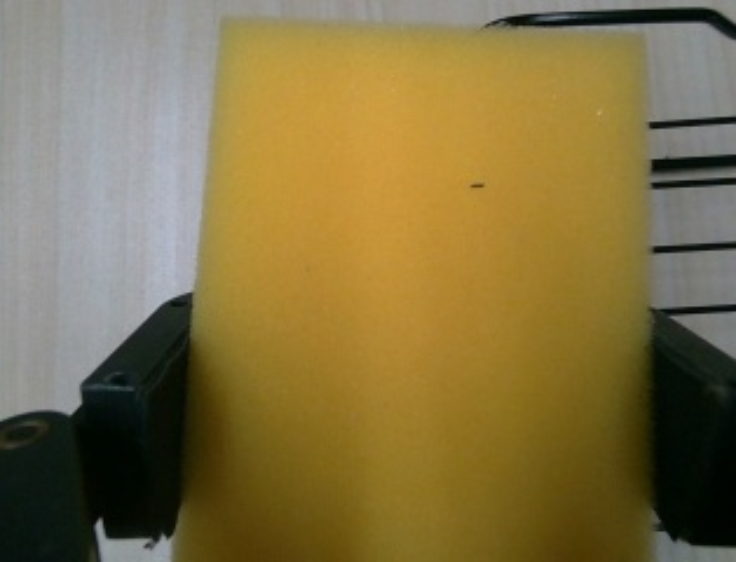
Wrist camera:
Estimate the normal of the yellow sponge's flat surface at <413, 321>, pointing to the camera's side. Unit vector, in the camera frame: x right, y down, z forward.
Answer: (0.06, -0.03, -1.00)
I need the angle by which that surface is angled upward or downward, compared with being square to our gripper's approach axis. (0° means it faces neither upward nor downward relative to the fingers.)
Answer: 20° up
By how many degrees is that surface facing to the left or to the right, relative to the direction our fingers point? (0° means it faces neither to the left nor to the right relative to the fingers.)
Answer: 1° right
